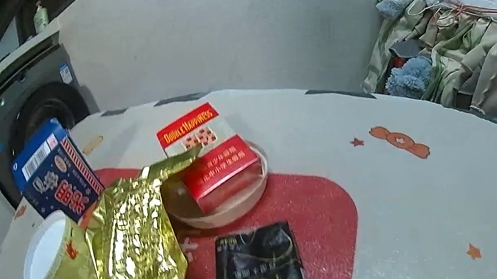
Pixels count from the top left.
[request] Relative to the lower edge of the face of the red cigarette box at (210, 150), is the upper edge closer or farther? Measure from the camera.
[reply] farther
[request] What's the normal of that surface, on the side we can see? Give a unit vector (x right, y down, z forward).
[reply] x=-0.13, y=-0.65, z=-0.75
